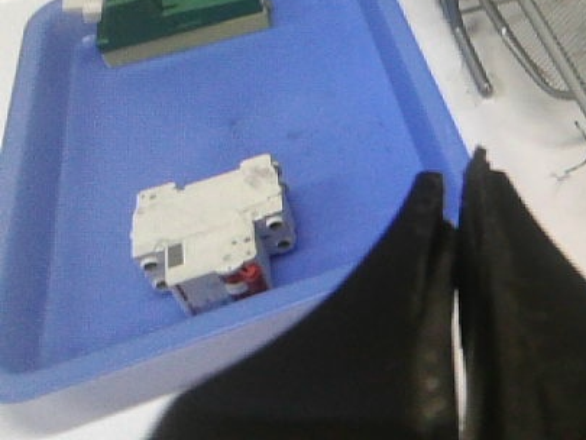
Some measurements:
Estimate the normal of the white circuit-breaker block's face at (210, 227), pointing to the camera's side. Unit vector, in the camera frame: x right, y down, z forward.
x=-0.24, y=-0.57, z=-0.79
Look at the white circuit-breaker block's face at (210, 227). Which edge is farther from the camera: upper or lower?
the upper edge
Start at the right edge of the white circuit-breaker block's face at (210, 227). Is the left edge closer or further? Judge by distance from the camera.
further
